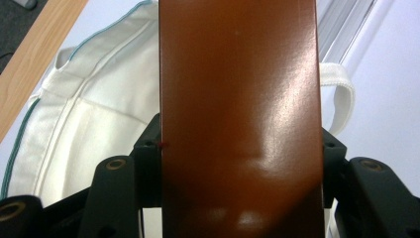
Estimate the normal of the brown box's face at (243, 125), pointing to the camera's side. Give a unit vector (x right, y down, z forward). [-0.04, -0.04, -1.00]
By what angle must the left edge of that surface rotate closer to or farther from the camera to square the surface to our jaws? turn it 2° closer to the camera
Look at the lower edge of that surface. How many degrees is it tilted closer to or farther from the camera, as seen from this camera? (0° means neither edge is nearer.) 1° closer
